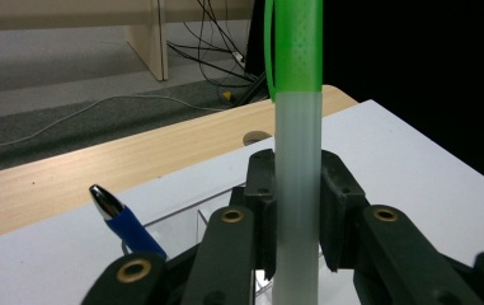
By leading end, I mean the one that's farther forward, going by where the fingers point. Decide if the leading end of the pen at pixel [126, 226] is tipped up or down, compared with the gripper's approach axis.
down

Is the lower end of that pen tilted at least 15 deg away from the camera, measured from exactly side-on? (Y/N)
Y

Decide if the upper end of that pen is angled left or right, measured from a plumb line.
left

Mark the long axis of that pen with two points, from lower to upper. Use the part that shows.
[160, 263] and [90, 187]

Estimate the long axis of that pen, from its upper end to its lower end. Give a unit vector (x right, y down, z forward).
[0.39, 0.79, 0.47]

